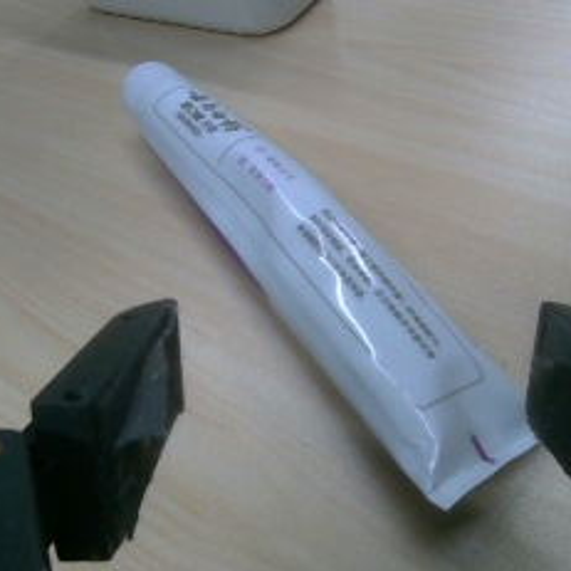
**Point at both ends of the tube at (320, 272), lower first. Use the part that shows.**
(498, 477) and (139, 64)

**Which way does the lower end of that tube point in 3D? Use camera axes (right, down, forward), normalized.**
(0.53, 0.66, -0.54)

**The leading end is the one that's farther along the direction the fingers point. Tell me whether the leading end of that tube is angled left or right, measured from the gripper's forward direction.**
Left

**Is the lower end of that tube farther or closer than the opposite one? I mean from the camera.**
Closer

